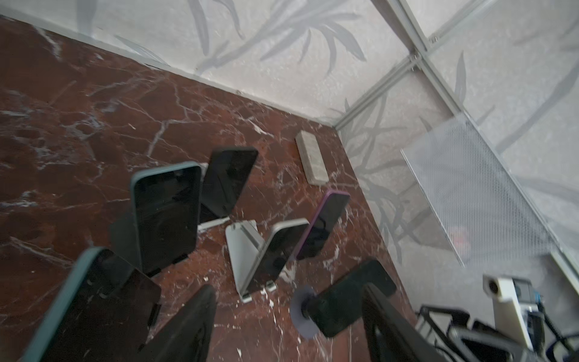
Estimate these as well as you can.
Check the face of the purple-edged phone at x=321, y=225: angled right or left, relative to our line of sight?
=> Right
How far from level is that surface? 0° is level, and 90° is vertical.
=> 57 degrees
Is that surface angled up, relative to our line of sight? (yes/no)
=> No
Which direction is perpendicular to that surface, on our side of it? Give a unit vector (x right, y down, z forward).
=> (0.52, 0.49, -0.70)
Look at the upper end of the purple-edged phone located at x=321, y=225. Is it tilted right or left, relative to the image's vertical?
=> Right
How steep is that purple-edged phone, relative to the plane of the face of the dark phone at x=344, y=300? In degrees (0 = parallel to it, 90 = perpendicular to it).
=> 12 degrees
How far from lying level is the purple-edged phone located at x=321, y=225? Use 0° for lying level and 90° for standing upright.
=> 57 degrees
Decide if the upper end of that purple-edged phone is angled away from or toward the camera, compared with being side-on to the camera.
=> Toward the camera
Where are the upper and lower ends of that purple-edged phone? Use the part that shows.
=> x=341, y=189 and x=300, y=262
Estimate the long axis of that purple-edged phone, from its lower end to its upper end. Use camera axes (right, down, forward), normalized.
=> (0.43, -0.86, -0.28)
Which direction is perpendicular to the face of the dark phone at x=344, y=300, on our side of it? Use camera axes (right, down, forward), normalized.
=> (0.00, 0.09, -1.00)
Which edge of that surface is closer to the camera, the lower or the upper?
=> The upper edge
